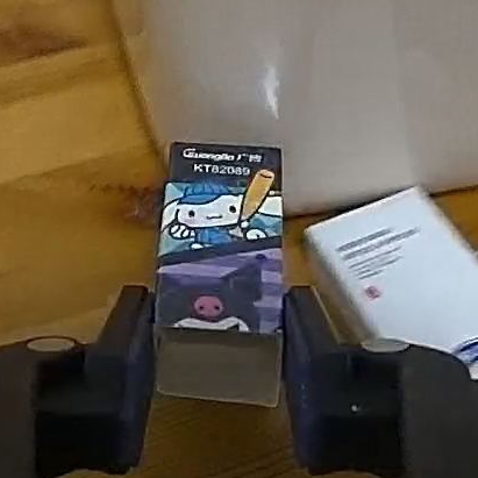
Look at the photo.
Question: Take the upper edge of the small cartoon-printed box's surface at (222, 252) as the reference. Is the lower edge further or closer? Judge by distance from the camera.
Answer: closer

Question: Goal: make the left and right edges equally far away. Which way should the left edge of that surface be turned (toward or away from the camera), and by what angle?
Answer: turn it 3° away from the camera

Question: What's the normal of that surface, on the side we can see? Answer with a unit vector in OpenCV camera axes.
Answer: (0.06, -0.69, -0.72)

